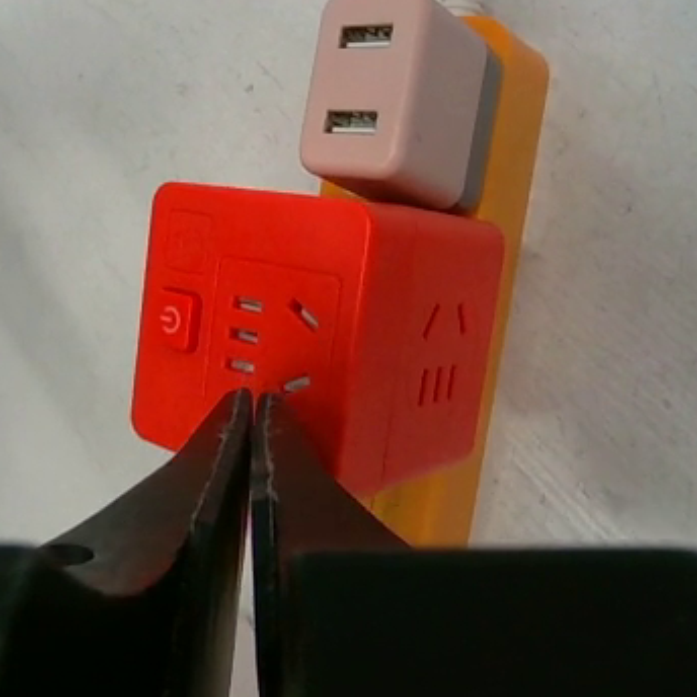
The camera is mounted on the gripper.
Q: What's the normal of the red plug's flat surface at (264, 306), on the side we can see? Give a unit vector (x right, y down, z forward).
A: [-0.49, 0.04, -0.87]
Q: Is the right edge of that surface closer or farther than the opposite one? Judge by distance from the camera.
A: closer
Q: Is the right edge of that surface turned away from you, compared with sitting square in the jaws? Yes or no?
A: no
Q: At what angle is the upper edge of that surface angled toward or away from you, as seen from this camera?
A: 0 deg
